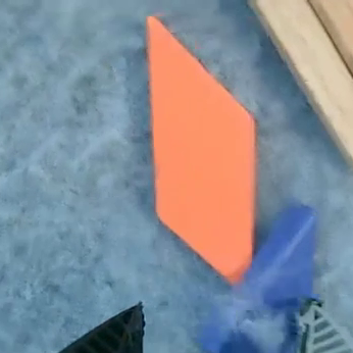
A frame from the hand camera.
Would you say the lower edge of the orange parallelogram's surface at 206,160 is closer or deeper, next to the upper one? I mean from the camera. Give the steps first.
Normal (right, down, forward): (-0.09, 0.17, -0.98)
Result: Deeper
